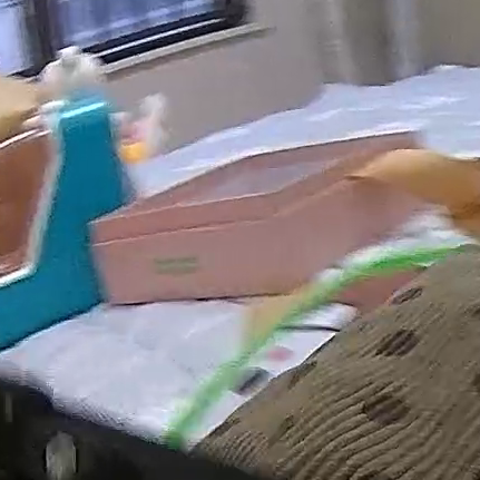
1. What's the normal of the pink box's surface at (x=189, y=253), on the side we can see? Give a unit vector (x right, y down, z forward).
(-0.69, 0.13, -0.71)
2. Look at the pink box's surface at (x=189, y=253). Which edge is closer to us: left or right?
the right edge
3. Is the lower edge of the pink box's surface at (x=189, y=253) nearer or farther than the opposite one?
farther
